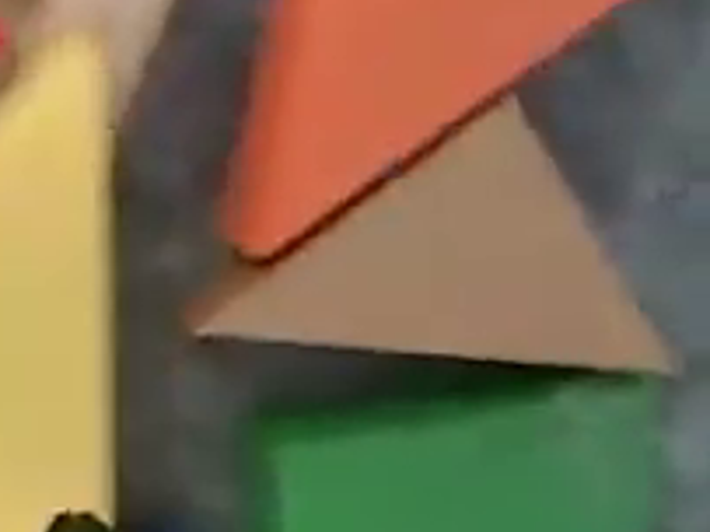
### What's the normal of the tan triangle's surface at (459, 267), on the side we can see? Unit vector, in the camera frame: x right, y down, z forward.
x=0.46, y=0.23, z=-0.86

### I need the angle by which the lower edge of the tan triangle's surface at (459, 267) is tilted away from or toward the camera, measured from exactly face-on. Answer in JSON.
{"direction": "away", "degrees": 16}

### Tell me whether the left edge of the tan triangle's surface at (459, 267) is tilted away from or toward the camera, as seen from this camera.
Toward

